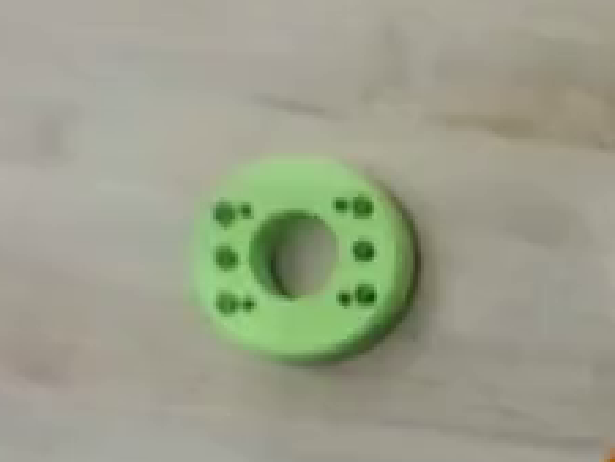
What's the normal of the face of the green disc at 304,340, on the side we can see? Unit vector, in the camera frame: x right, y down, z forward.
[-0.38, -0.18, -0.91]
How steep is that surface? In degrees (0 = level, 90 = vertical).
1°
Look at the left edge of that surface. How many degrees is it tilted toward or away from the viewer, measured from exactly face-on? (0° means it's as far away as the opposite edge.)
23° away
